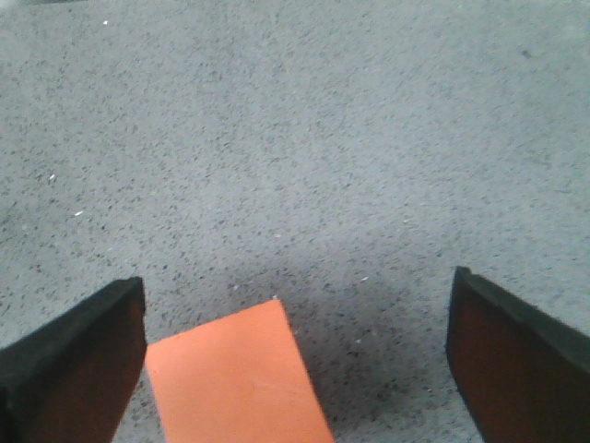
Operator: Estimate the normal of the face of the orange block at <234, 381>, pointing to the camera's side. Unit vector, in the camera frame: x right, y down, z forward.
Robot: (0.08, -0.50, -0.86)
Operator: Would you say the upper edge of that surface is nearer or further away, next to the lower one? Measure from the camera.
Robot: Further away.
